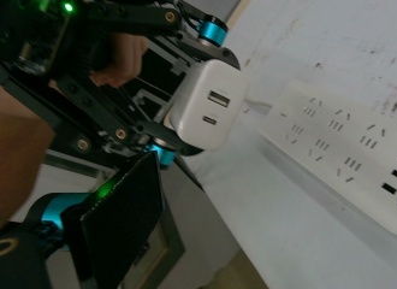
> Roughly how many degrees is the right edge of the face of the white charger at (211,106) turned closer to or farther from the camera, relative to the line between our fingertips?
18° farther
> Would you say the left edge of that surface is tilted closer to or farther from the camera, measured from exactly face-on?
Closer
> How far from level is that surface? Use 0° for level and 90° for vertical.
71°
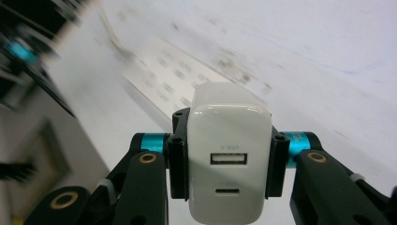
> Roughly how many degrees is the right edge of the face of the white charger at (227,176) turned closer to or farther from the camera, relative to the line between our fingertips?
2° closer
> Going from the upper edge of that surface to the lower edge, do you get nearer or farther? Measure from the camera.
Farther
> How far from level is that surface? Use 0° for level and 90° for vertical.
42°
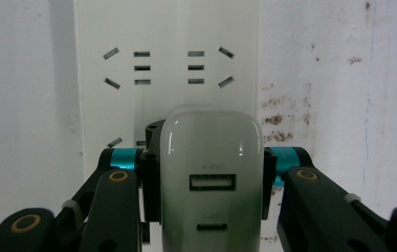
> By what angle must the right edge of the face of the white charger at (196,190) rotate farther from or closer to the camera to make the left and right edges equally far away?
Turn it 3° closer to the camera
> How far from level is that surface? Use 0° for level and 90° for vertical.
7°
